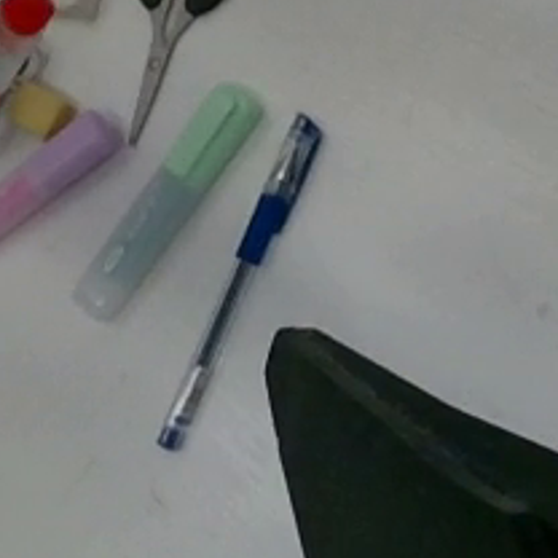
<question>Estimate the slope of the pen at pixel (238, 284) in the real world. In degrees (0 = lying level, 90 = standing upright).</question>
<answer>3 deg.</answer>
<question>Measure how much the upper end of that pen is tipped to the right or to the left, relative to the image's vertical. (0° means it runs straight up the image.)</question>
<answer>24 deg right.</answer>
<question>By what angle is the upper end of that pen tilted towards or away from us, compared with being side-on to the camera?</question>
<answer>5 deg towards.</answer>
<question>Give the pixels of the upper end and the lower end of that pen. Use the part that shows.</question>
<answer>(311, 118) and (165, 449)</answer>
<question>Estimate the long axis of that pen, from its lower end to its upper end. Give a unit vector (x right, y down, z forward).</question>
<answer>x=0.40, y=-0.91, z=-0.06</answer>
